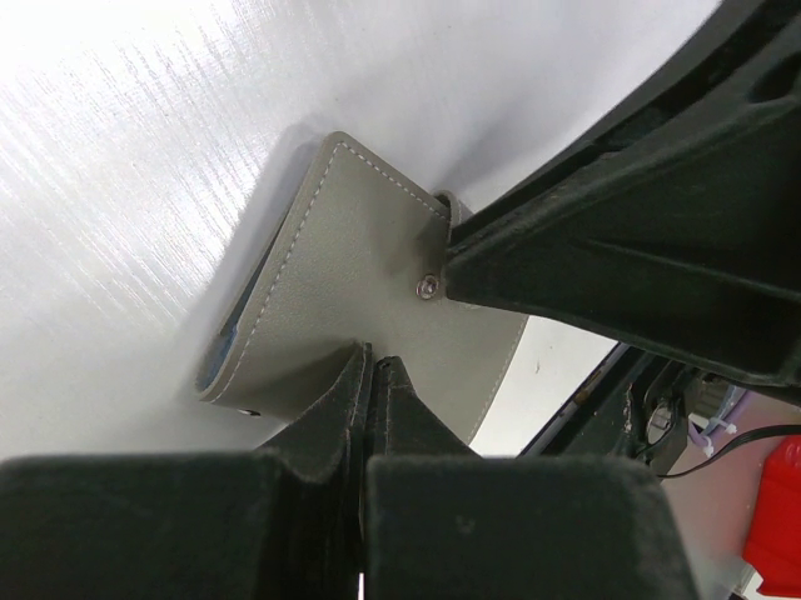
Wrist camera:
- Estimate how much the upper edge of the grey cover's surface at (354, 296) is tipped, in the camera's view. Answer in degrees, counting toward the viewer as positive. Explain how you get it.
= Normal (right, down, forward): x=0.57, y=0.24, z=-0.79
Result: 16
